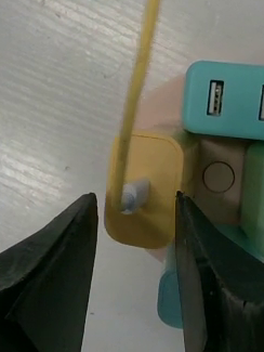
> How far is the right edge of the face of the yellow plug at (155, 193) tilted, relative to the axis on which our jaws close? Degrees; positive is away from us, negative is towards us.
-6
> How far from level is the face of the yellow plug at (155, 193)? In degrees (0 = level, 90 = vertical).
2 degrees
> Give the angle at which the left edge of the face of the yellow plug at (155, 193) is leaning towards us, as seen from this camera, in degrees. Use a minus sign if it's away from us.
-6
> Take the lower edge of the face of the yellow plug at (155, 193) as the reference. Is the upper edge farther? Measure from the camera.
No
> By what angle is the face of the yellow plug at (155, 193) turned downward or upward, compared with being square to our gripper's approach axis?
Upward by 41 degrees
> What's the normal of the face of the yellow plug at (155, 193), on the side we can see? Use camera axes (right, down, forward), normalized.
[-0.15, 0.20, -0.97]
